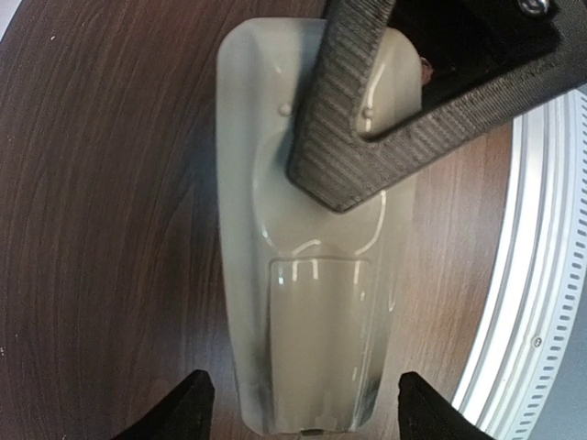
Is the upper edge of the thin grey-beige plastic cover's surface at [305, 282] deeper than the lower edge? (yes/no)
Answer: No
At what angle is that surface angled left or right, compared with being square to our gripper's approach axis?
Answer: 1° right
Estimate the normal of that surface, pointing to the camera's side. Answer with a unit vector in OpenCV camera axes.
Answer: [-0.01, 0.23, -0.97]
